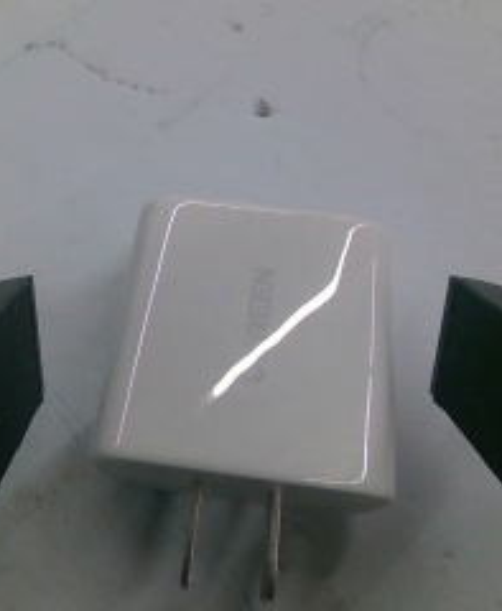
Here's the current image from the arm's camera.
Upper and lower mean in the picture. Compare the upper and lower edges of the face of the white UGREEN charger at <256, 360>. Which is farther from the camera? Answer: upper
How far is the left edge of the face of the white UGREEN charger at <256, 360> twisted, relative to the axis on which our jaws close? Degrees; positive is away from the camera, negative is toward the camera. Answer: 1
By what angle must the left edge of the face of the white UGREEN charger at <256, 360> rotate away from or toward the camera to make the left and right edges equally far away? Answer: turn it 5° away from the camera
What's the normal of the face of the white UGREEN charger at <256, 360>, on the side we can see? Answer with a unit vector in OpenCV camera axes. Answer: (0.07, -0.44, -0.89)
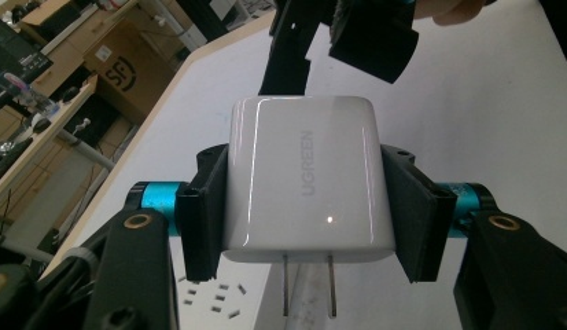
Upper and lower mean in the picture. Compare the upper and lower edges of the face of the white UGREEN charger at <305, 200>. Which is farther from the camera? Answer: upper
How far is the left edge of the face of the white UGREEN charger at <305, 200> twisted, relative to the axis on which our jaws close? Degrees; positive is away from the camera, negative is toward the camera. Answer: 3
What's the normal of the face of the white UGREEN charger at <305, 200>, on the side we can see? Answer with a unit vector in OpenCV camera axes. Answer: (-0.04, -0.33, -0.94)
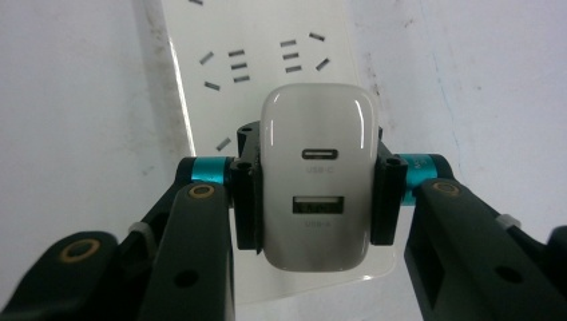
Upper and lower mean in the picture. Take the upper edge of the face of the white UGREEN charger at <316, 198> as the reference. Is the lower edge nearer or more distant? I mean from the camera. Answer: more distant
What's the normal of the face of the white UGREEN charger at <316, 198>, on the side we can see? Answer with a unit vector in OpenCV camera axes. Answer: (-0.04, 0.17, -0.98)
